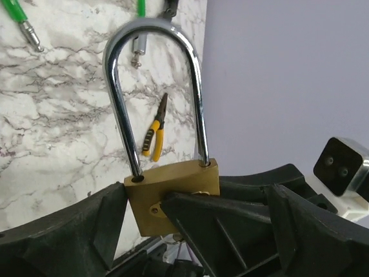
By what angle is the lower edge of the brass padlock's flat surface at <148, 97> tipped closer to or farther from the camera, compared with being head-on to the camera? farther by 1 deg
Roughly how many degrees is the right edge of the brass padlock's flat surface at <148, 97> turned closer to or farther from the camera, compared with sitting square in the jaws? farther by 72 deg
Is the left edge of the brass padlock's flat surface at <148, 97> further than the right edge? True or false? false
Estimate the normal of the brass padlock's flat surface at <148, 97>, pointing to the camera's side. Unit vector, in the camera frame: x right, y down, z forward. [0.92, 0.08, -0.39]
